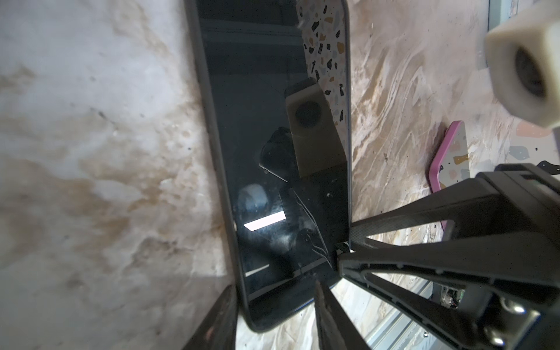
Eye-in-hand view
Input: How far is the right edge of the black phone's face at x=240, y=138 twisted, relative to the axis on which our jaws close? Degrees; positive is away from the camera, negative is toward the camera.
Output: 33
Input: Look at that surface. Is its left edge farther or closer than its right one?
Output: Closer.
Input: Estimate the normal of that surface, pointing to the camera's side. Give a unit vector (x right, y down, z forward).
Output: x=0.57, y=0.08, z=-0.82
